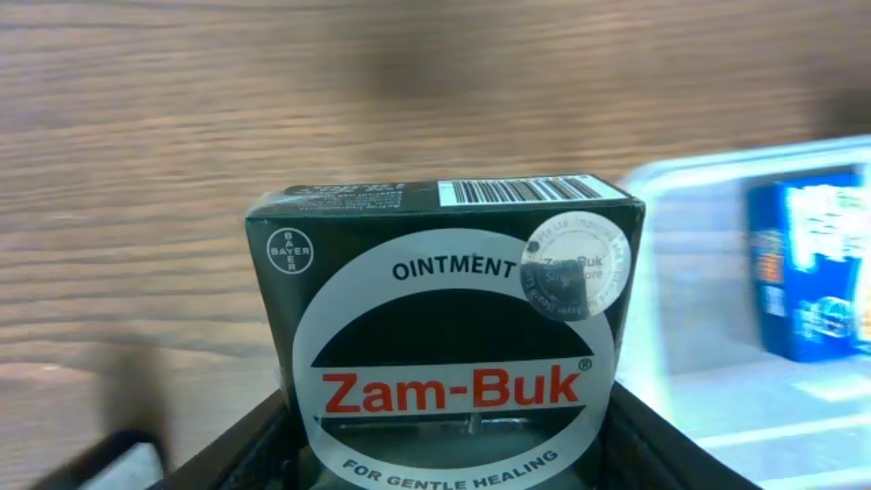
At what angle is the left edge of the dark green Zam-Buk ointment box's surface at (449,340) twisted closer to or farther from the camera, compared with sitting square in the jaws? closer by 1°
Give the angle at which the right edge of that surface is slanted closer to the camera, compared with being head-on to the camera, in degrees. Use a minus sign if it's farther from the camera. -3
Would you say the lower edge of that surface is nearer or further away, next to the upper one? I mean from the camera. further away
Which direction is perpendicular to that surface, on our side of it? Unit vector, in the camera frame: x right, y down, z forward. x=0.02, y=0.29, z=-0.96
